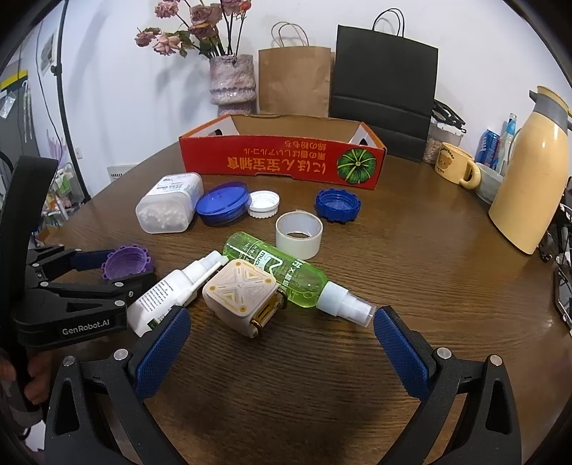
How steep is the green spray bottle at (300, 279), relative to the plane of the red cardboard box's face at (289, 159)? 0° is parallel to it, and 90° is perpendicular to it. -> 25°
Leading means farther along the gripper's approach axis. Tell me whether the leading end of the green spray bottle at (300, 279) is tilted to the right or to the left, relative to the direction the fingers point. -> Left
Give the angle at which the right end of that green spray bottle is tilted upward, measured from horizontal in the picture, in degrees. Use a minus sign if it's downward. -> -32
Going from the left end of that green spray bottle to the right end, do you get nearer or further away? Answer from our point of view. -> Nearer
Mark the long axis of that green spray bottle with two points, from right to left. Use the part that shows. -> (370, 321) and (230, 235)
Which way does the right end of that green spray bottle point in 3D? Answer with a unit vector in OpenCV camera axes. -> x=0.82, y=0.47, z=-0.33
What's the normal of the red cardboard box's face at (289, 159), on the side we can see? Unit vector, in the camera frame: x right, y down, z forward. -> x=-0.16, y=0.67, z=-0.73
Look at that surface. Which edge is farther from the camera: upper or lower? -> Lower
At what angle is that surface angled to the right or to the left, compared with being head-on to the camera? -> Left by 9°
